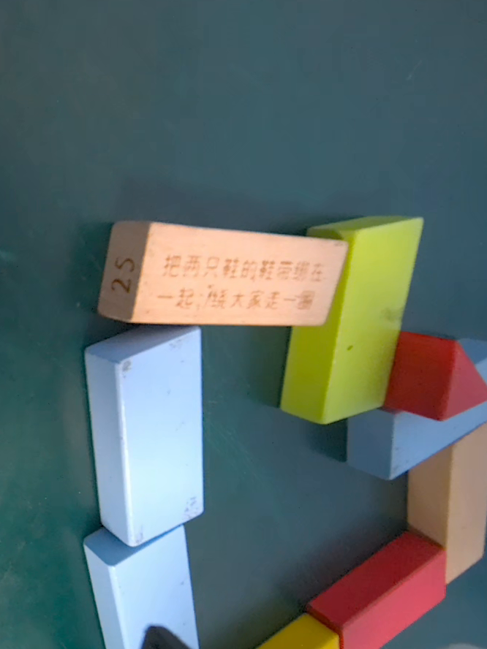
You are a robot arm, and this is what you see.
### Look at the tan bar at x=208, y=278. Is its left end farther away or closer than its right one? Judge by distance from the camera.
Closer

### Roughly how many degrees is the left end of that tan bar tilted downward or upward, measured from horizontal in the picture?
Upward by 2°

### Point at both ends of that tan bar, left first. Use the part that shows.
x=99, y=274 and x=344, y=284

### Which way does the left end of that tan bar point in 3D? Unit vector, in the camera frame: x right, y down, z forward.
(-0.63, -0.01, -0.78)

